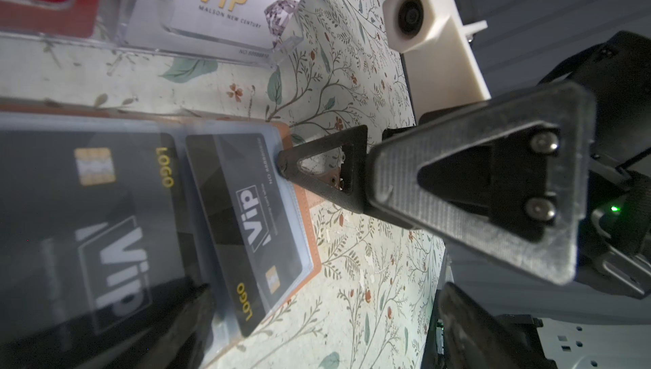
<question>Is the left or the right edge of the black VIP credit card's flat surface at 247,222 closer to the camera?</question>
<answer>Left</answer>
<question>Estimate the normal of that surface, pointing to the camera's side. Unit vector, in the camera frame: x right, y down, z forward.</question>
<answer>x=0.85, y=-0.18, z=-0.50</answer>
